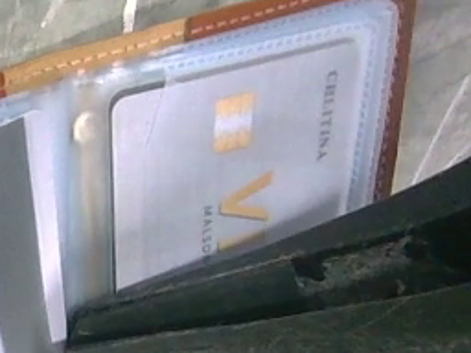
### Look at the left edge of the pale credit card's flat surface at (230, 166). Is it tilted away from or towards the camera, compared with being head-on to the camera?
Towards the camera

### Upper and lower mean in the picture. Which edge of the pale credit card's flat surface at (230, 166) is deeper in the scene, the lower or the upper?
The lower edge

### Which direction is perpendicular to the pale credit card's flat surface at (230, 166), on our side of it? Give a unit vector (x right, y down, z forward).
(0.64, 0.20, -0.74)

